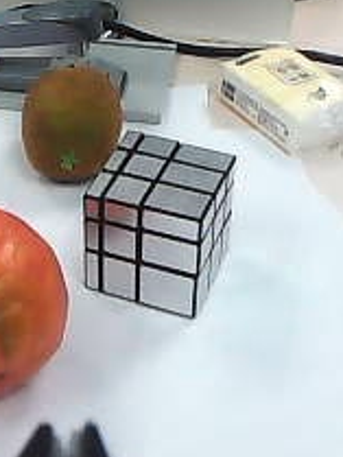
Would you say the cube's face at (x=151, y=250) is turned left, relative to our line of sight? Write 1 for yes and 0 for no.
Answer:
1
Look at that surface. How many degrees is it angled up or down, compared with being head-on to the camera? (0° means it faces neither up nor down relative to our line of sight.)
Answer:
down by 38 degrees
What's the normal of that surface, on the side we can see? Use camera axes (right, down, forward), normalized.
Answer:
[-0.33, 0.57, -0.76]
